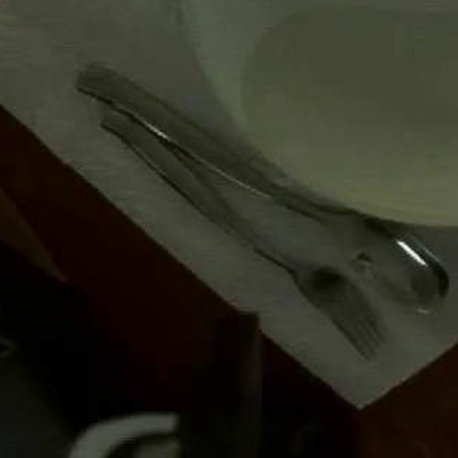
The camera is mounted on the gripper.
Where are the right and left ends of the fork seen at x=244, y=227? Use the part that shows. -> x=387, y=342 and x=97, y=109
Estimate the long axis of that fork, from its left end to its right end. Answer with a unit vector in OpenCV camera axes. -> (0.77, 0.62, 0.10)
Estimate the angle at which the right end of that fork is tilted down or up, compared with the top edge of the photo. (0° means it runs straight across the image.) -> 39° down
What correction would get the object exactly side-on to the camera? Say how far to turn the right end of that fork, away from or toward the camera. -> turn it 6° toward the camera
